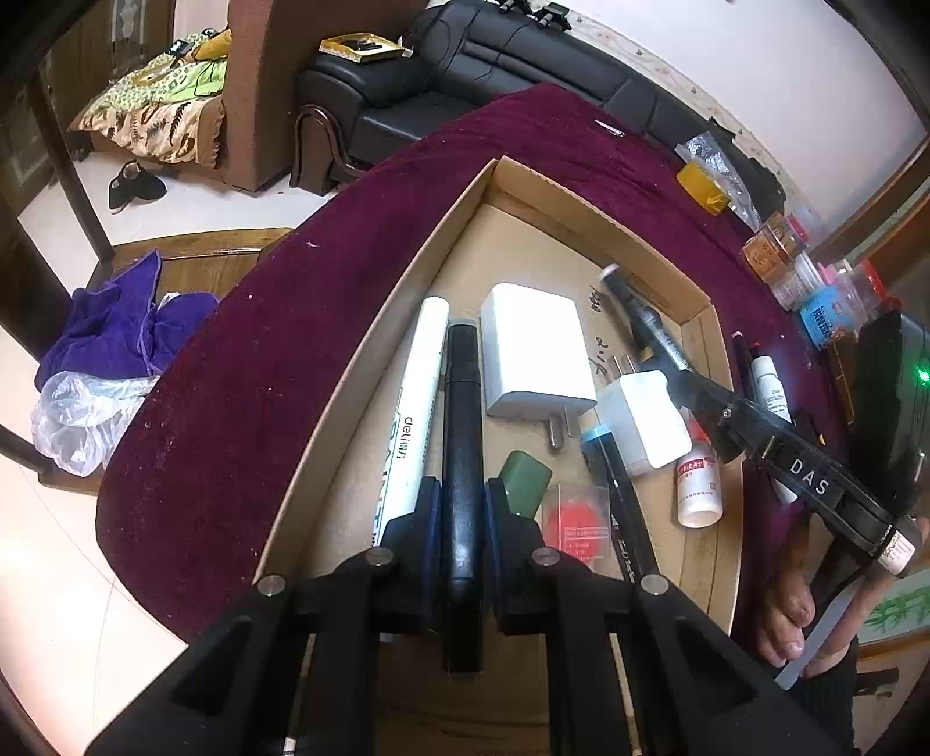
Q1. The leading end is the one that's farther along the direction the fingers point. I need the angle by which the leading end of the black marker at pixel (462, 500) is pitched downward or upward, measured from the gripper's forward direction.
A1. Upward by 39°

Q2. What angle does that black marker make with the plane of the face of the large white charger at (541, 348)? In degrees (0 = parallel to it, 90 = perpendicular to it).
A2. 10°

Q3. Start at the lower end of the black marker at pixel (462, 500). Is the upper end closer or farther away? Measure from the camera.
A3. Farther away

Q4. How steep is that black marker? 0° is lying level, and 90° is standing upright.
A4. 11°

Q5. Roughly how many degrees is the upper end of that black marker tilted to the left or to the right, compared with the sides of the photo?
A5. 0°

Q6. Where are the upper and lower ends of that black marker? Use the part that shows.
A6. (463, 324) and (461, 673)

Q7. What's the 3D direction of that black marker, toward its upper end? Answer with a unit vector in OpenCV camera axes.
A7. (0.00, -0.79, 0.61)

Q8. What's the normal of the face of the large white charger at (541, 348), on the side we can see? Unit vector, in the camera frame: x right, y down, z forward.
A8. (0.33, -0.43, -0.84)

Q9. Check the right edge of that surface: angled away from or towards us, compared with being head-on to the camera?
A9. Away from us

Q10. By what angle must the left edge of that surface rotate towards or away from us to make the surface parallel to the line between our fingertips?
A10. Turn it away from us by 18°

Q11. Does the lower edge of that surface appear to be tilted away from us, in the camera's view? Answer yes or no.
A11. No

